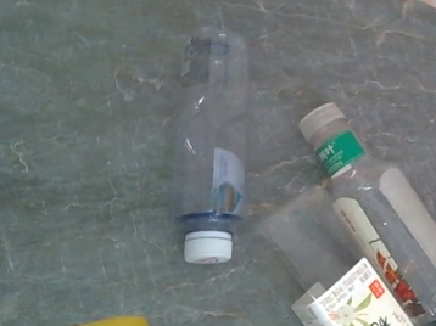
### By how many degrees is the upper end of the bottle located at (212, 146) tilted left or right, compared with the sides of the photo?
3° right

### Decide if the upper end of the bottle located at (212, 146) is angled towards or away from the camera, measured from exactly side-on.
Away

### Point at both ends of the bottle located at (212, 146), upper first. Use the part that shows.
(218, 28) and (207, 263)

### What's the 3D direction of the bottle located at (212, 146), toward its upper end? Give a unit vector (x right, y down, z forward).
[0.04, -0.96, 0.28]

